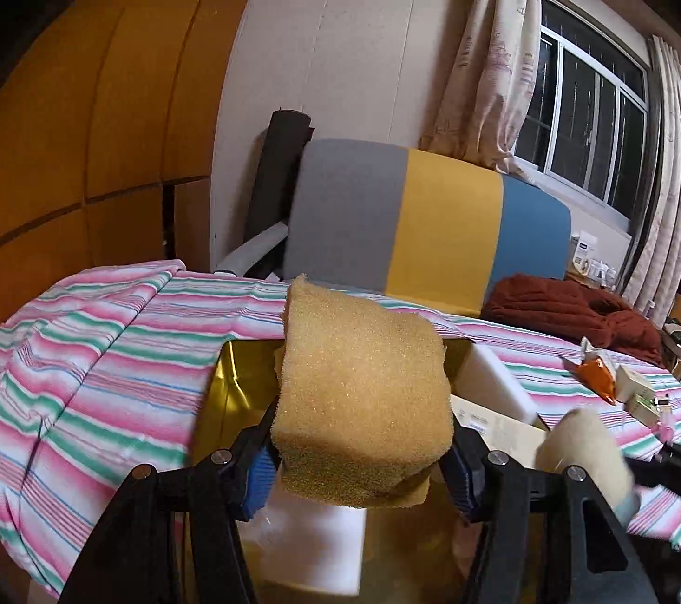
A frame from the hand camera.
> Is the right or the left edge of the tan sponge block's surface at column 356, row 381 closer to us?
the left edge
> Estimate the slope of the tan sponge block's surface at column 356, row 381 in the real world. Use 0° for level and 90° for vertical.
17°
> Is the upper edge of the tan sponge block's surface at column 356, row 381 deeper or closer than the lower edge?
deeper
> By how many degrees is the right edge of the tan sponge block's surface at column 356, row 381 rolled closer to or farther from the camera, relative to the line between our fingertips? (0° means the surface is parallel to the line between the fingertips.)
12° farther from the camera
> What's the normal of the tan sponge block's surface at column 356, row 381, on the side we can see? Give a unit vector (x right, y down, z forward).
[0.18, -0.72, -0.67]
